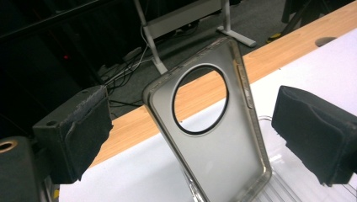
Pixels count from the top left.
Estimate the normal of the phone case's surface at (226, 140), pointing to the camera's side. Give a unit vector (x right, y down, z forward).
[0.51, 0.26, -0.82]
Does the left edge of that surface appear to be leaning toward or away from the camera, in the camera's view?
toward
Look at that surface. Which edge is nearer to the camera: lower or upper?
upper
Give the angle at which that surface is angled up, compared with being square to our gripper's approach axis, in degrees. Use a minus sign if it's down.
0
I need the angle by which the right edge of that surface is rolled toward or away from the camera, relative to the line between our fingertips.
away by 31°
